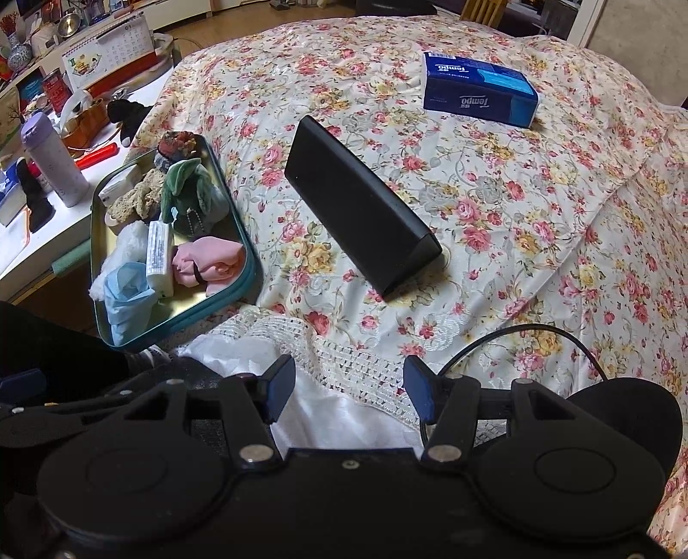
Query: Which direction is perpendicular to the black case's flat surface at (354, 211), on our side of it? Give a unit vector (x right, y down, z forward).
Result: (-0.76, 0.29, -0.59)
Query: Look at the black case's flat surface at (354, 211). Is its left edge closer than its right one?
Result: no
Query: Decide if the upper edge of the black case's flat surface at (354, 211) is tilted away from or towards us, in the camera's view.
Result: towards
